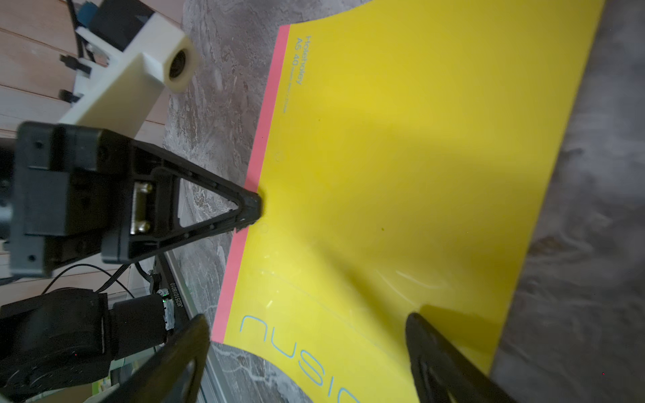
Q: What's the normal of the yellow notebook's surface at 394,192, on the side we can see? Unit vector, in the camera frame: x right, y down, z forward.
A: x=-0.62, y=0.00, z=-0.79
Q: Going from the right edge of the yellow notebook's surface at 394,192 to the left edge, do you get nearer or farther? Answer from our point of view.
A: farther
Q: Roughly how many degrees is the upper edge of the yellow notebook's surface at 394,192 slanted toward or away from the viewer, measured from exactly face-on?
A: away by 2°
